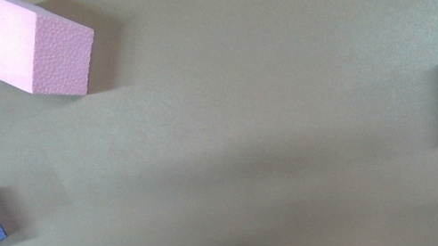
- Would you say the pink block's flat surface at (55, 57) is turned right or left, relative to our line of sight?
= Right
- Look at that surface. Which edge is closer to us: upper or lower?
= The upper edge
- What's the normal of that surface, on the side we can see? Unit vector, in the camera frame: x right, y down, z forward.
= (0.89, 0.30, -0.35)
